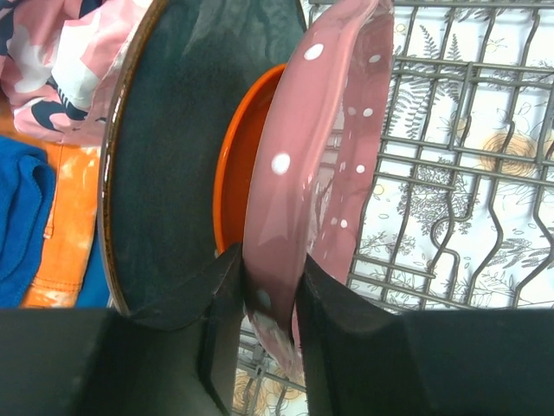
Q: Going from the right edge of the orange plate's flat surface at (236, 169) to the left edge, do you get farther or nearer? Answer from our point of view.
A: Nearer.
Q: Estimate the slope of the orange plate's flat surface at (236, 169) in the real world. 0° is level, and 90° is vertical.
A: 73°.
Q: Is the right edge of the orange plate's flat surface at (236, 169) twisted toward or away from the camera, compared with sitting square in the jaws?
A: Away.
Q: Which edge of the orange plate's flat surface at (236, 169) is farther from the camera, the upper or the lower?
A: Lower.
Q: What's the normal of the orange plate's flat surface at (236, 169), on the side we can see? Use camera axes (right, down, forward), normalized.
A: x=0.81, y=0.17, z=-0.55
